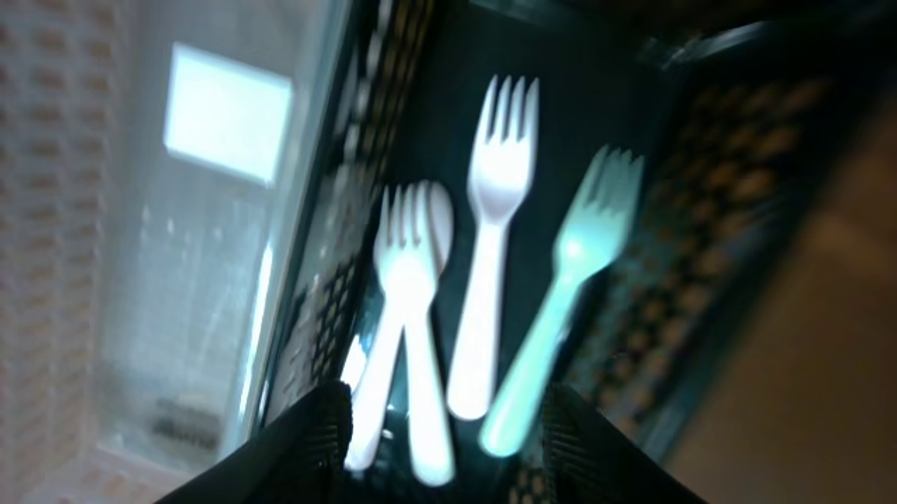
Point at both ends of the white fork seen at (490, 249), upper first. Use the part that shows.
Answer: (514, 77) and (466, 419)
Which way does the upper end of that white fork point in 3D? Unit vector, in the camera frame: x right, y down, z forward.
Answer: x=0.11, y=-0.95, z=-0.29
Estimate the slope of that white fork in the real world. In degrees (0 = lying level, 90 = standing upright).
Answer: 0°
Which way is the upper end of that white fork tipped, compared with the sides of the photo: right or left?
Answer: right
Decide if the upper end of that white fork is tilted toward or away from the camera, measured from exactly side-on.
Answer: toward
